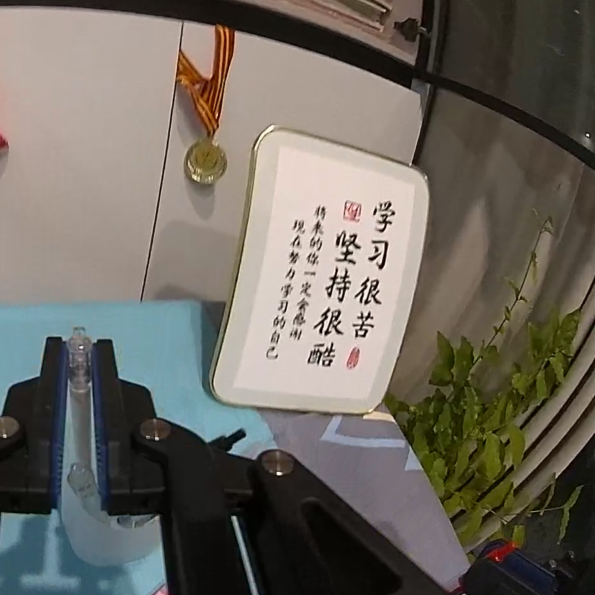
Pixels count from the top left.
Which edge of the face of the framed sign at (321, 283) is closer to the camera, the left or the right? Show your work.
Normal (right, down, forward): [0.36, 0.20, -0.91]
Result: The left edge.

